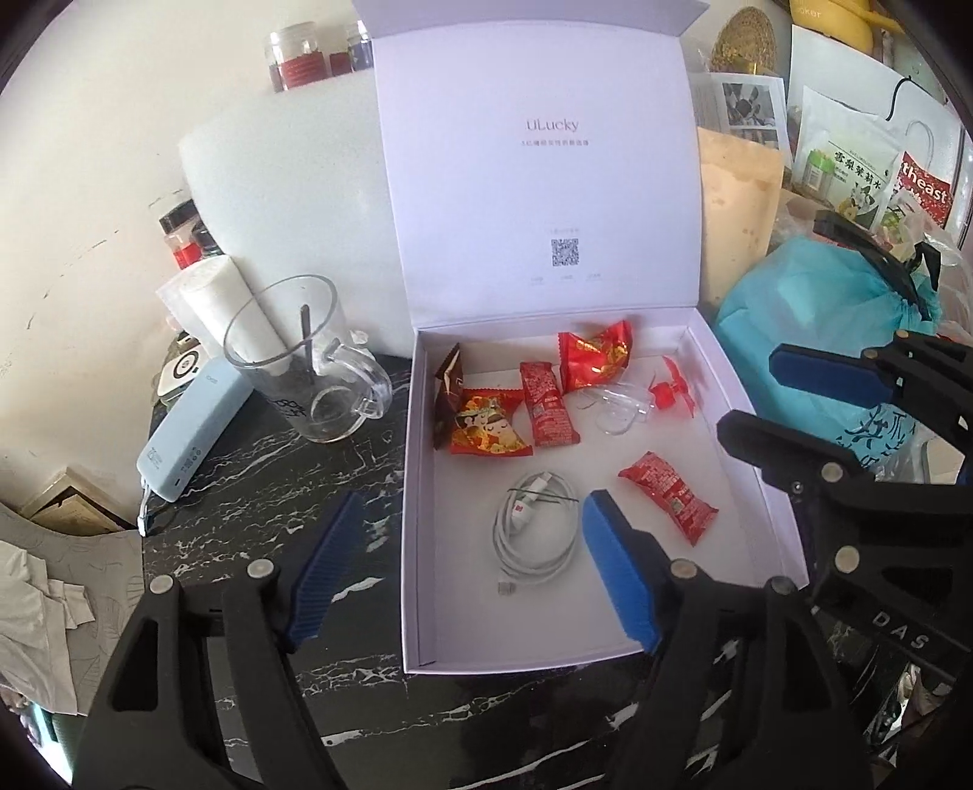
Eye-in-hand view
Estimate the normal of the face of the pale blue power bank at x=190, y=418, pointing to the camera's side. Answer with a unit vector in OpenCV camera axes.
x=-0.03, y=-0.58, z=-0.81
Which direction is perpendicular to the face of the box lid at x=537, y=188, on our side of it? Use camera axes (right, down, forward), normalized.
x=0.02, y=0.49, z=-0.87
